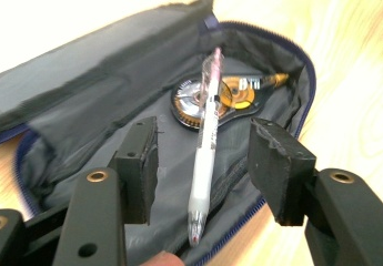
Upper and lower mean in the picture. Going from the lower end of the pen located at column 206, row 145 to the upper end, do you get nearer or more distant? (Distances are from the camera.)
More distant
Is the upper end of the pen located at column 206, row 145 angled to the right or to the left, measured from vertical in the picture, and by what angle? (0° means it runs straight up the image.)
6° to the right
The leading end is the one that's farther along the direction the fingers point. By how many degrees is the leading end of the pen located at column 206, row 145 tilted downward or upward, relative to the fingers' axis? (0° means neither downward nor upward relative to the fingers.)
45° upward
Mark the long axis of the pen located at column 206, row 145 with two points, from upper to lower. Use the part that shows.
column 215, row 47 and column 196, row 246
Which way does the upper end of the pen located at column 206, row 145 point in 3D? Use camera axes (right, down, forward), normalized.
(0.11, -0.88, 0.47)
